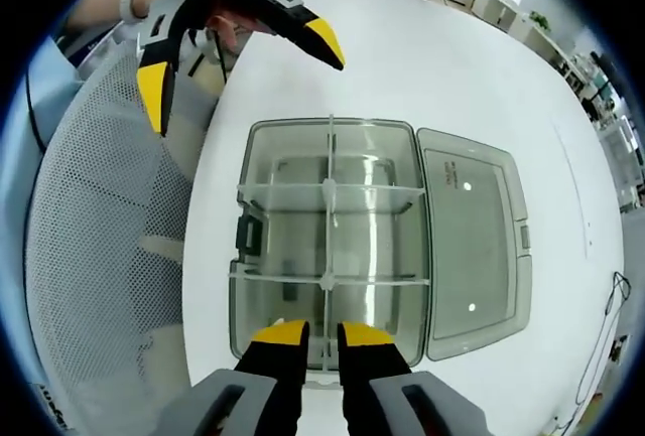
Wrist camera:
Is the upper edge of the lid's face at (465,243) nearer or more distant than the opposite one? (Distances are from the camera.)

More distant

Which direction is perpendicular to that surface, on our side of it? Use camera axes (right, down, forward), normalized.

x=0.00, y=-0.24, z=-0.97

